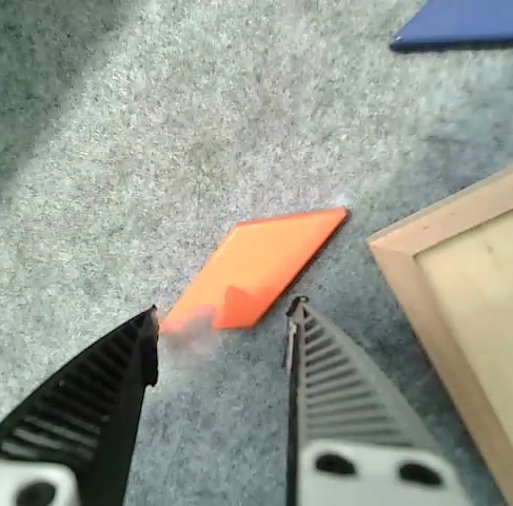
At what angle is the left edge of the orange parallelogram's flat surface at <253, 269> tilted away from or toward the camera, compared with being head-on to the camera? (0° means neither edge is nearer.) away by 3 degrees
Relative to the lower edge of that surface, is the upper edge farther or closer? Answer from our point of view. closer
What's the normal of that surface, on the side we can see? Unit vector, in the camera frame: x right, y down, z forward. [-0.04, 0.23, -0.97]
